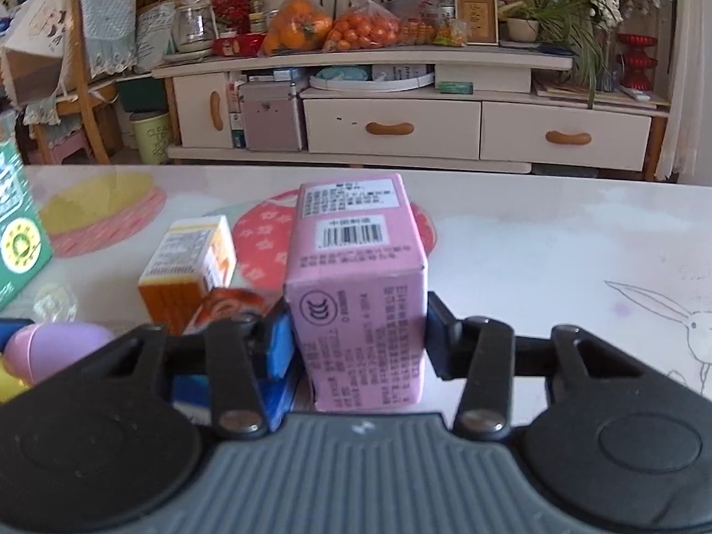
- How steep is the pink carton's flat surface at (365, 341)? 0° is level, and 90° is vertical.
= 86 degrees
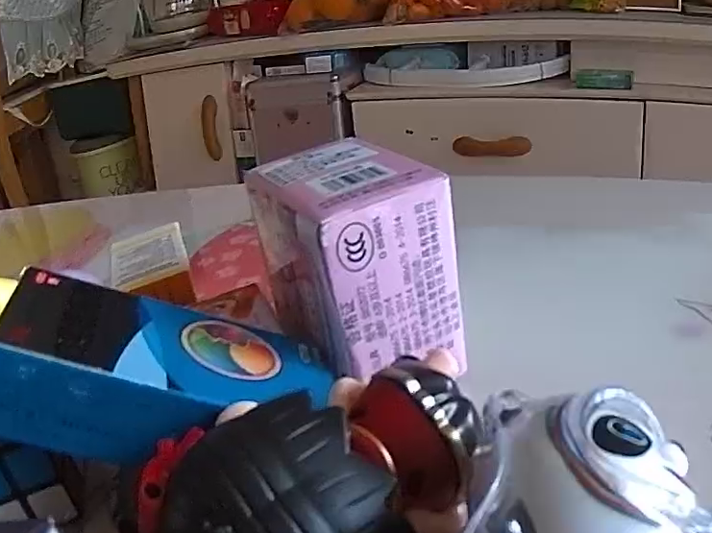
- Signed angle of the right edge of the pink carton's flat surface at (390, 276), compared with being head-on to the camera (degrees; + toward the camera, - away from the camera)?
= -24
